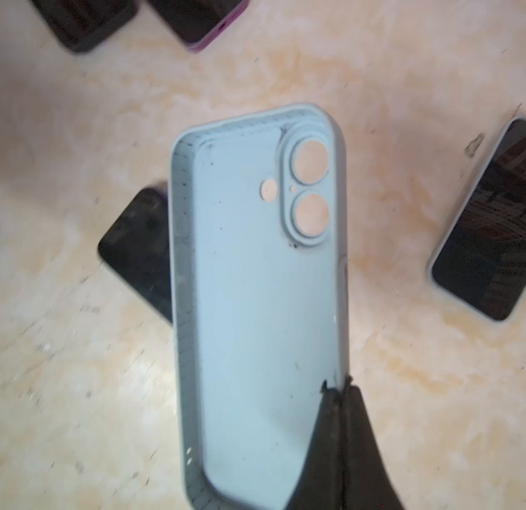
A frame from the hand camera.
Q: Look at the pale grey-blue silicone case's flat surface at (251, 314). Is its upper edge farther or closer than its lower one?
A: closer
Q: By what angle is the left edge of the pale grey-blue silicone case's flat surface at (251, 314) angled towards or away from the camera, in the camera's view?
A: 37° away from the camera
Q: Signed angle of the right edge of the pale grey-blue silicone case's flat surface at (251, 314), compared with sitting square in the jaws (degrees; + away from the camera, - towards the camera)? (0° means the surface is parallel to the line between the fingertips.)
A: -19
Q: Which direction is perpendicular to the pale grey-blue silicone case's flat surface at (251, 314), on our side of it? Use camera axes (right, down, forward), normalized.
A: x=-0.56, y=0.08, z=-0.82
